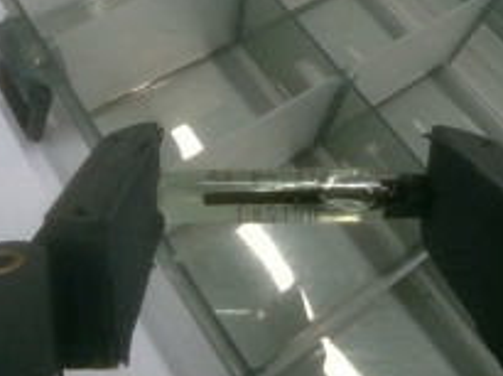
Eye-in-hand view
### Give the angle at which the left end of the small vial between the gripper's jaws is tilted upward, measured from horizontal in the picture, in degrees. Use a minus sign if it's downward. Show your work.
Ends: left <160, 198>; right <416, 197>
Result: 0

